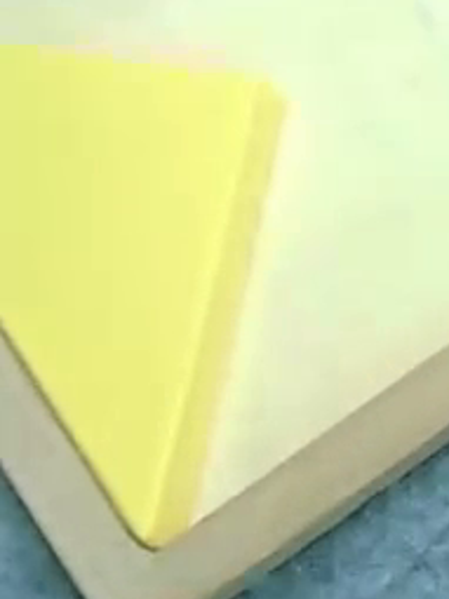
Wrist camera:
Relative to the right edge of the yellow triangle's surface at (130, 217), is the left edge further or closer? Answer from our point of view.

Further

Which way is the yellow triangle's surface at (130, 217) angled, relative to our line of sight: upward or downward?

Up

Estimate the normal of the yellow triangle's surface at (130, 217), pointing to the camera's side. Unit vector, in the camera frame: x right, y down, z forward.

x=-0.42, y=-0.24, z=-0.88

